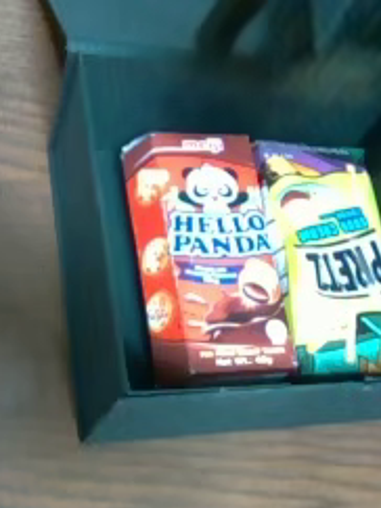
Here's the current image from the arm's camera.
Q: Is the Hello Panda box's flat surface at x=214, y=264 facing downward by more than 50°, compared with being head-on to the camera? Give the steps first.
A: Normal (right, down, forward): x=0.26, y=-0.48, z=-0.84
Result: No.
